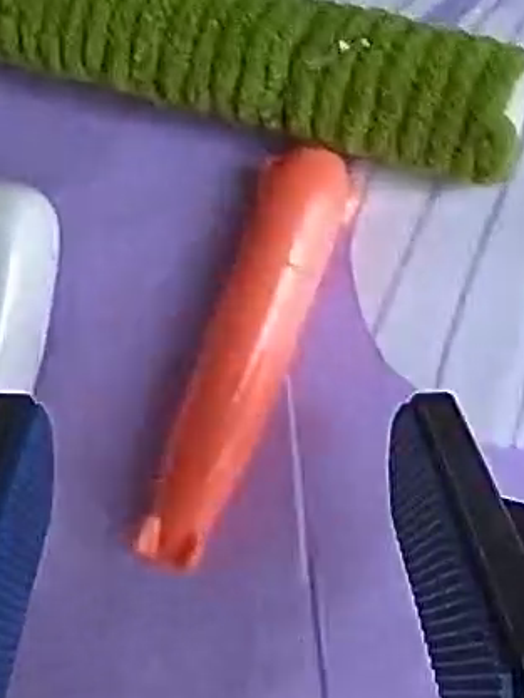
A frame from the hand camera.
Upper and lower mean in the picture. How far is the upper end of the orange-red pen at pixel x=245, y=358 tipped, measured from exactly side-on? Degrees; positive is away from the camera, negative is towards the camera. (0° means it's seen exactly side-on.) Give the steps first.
Ends: upper x=322, y=148; lower x=165, y=566
Axis, lower to upper (right, down, forward): [0.35, -0.94, -0.01]
Result: -1

